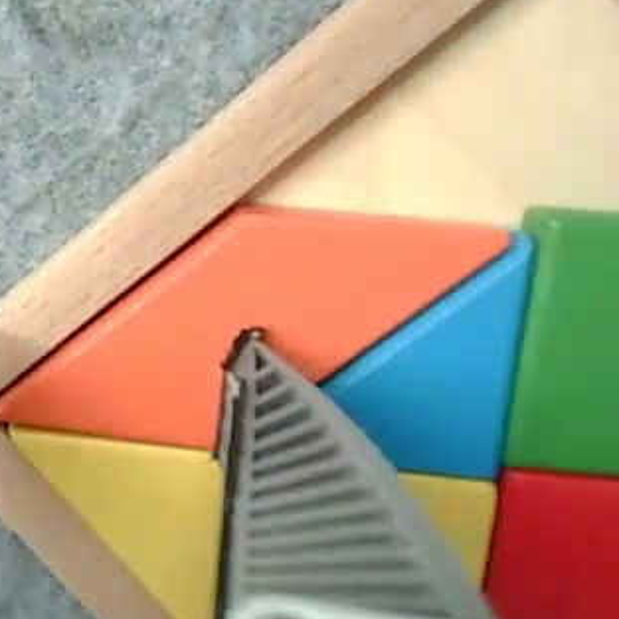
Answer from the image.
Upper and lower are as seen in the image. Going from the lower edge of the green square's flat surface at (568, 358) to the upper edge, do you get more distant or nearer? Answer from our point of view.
nearer
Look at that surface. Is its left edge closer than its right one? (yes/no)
yes
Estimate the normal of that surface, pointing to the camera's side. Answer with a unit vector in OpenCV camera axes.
(0.16, 0.28, -0.95)
